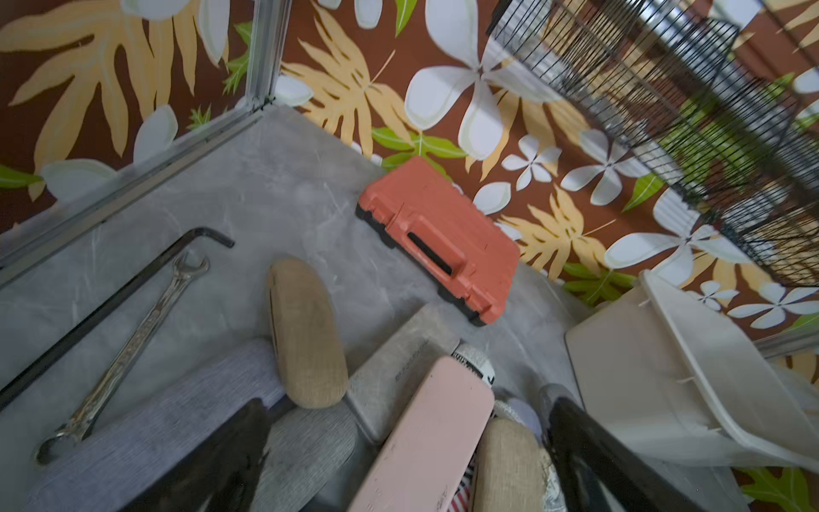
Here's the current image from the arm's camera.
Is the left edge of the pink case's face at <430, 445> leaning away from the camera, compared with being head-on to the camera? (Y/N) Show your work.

Normal (right, down, forward): x=0.16, y=-0.49, z=-0.86
Result: N

